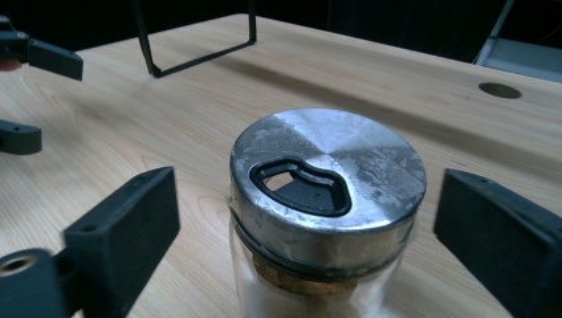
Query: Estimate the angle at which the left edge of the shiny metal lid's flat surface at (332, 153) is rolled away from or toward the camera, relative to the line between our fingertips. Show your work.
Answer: Normal (right, down, forward): [0.02, -0.75, -0.66]
Line between the fingertips: [1.00, 0.01, 0.01]
Result: 0 degrees.
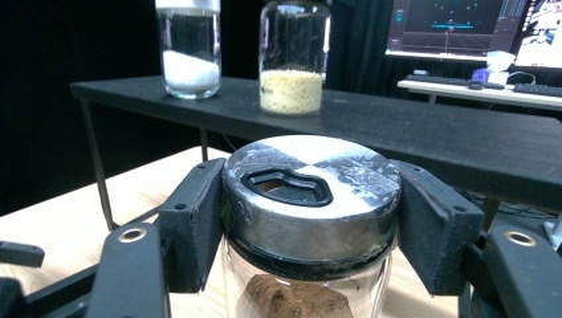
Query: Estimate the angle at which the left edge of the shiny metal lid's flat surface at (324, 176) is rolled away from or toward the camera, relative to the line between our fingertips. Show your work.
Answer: Normal (right, down, forward): [0.03, -0.90, -0.44]
Line between the fingertips: [1.00, 0.01, 0.01]
Result: Toward by 1 degree.
